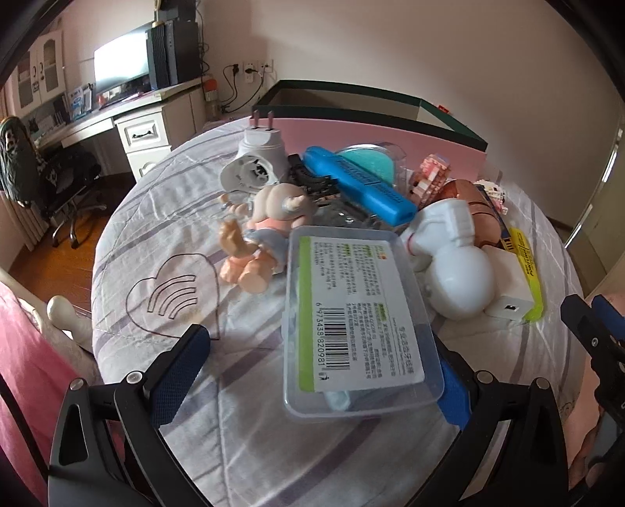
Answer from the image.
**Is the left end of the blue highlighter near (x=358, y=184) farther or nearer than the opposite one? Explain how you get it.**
Ends: left (x=305, y=150); right (x=410, y=221)
Axis, right to left (right, down, forward): (-0.54, -0.62, 0.58)
Result: farther

